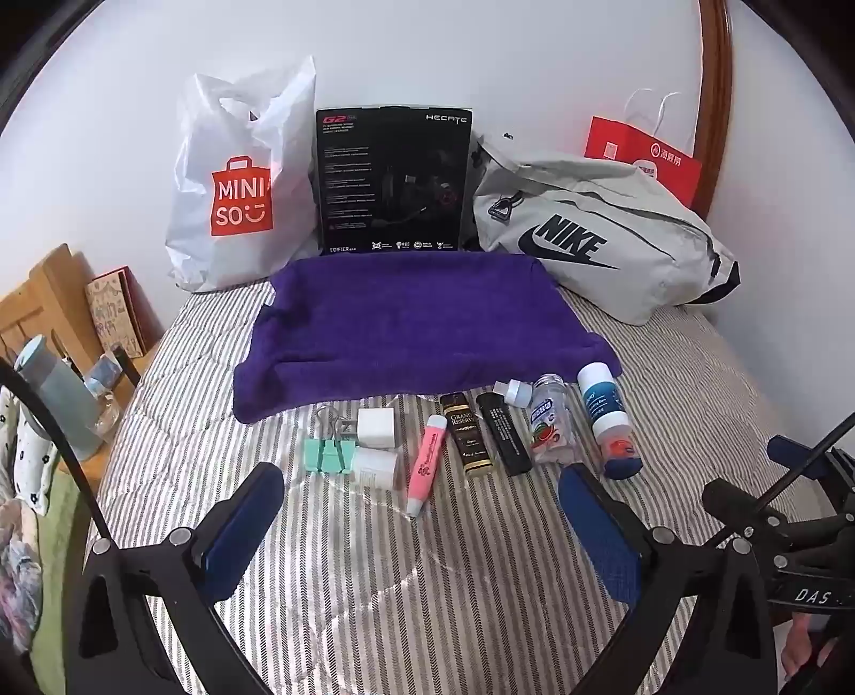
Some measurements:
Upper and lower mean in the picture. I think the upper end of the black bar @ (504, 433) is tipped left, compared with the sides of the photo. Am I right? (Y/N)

Y

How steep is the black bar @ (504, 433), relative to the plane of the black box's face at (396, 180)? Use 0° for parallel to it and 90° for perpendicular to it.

83 degrees.

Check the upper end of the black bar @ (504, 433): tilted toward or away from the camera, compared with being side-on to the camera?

Away from the camera.

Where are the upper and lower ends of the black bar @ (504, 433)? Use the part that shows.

(486, 391) and (522, 475)

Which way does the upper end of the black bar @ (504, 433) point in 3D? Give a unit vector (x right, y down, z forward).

[-0.24, -0.68, 0.69]

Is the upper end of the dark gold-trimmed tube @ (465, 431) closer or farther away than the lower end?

Farther away.

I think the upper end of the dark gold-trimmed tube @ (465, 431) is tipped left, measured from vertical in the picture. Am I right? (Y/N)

Y

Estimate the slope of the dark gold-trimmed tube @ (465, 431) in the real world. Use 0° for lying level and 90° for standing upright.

0 degrees.

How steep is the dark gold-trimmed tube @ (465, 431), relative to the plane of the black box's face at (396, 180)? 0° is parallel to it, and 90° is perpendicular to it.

83 degrees.

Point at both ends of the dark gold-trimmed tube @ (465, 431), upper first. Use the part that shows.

(450, 392) and (480, 471)

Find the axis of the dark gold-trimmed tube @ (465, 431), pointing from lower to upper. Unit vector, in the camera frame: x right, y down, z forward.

[-0.26, -0.65, 0.71]

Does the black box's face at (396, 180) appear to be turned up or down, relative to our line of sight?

Down.

